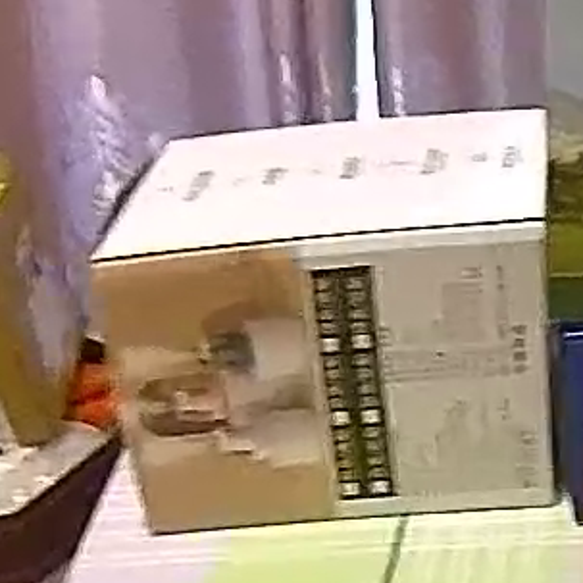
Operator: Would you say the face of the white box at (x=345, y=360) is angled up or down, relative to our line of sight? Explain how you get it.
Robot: Normal (right, down, forward): (-0.15, 0.43, -0.89)
Result: down
